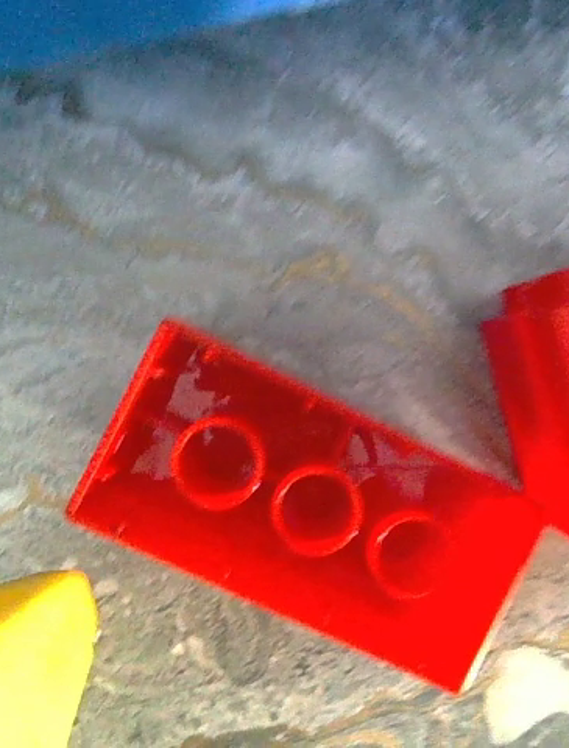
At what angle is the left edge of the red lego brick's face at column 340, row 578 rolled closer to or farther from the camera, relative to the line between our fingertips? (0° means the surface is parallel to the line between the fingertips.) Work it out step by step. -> Normal (right, down, forward): (-0.06, -0.05, -1.00)
Line between the fingertips: (0.99, 0.00, -0.13)
Result: closer by 4°
